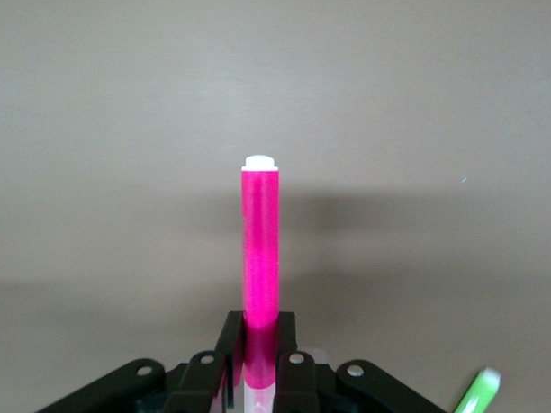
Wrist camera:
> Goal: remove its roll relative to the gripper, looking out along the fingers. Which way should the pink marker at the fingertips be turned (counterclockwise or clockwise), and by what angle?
Turn it CCW by 2°
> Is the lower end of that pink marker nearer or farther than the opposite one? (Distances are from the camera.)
Farther
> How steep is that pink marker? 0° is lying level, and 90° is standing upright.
3°
